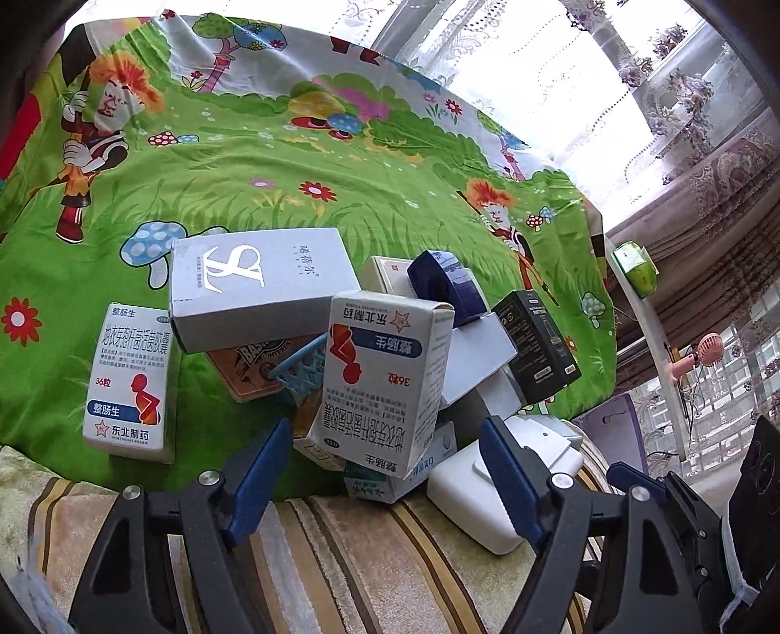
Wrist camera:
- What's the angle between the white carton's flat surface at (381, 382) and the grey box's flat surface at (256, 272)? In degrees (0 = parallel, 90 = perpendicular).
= 58 deg.
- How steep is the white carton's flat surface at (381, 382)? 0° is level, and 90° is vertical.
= 63 deg.
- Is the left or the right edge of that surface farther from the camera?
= Left.
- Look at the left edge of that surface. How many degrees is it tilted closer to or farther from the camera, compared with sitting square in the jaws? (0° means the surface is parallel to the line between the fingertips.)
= 24 deg farther.
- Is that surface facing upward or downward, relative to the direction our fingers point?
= Up.
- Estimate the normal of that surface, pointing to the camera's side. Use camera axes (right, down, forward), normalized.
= x=-0.37, y=0.04, z=-0.93
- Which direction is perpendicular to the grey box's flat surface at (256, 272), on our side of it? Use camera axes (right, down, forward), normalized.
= x=0.42, y=-0.48, z=-0.77
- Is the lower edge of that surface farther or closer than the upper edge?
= Closer.
